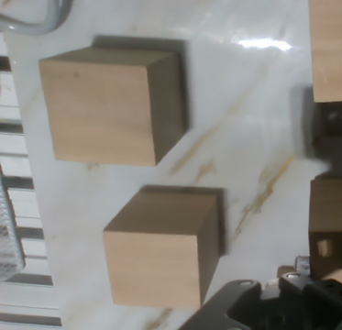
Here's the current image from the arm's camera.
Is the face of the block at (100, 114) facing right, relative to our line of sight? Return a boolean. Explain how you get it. Normal (right, down, forward): (-0.32, 0.37, -0.87)
Result: False
